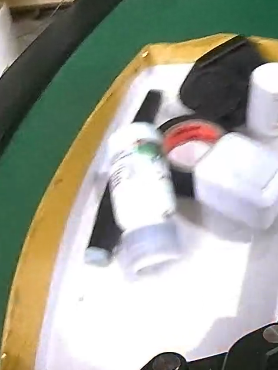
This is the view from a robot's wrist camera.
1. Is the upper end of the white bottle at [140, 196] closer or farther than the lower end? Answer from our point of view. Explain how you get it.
Ends: upper [133, 122]; lower [154, 269]
Axis, lower to upper (right, down, forward): x=-0.12, y=-0.92, z=0.38
Result: Farther
